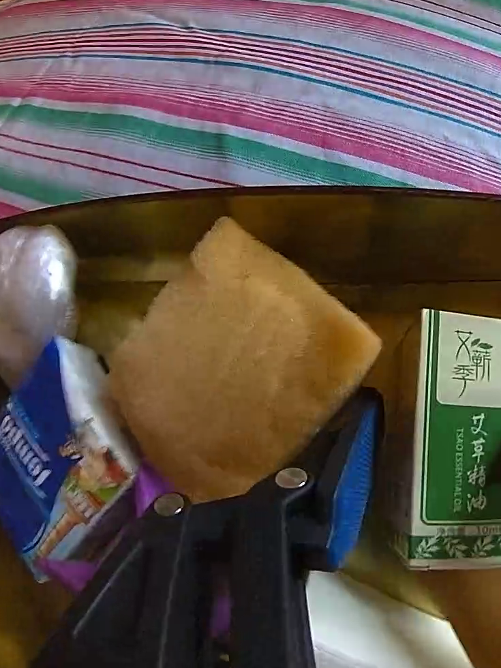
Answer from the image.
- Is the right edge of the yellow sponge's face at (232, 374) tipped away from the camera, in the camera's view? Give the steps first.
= Normal (right, down, forward): [-0.18, -0.06, -0.98]
Result: No.
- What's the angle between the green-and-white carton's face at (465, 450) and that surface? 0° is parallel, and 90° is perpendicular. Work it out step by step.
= Normal (right, down, forward): [-0.21, -0.24, -0.95]
Other normal: [-0.18, -0.06, -0.98]
Result: 11 deg.
